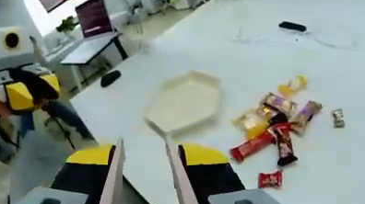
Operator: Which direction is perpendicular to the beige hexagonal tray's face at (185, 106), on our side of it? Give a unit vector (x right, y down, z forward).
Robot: [-0.32, -0.70, -0.63]
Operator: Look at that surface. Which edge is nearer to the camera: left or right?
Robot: Right.
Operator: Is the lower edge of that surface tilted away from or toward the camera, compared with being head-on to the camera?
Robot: Toward.
